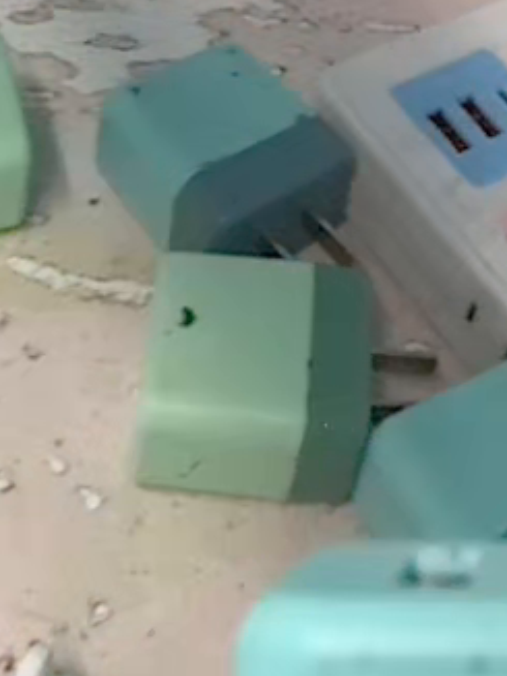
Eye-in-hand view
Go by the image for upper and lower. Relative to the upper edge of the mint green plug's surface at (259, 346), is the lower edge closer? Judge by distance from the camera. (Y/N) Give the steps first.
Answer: Normal (right, down, forward): [0.10, -0.60, -0.80]
Result: Y
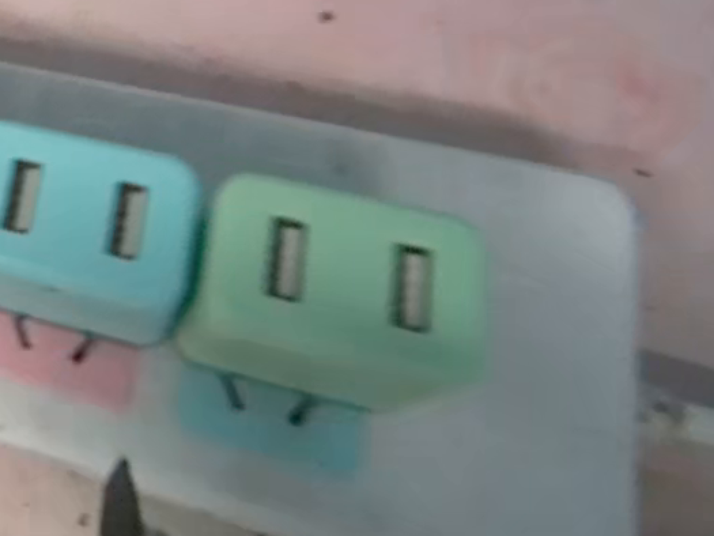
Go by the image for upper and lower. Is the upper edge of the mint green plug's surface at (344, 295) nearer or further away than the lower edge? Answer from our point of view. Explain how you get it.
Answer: Normal (right, down, forward): [0.26, -0.22, -0.94]
Result: Further away.
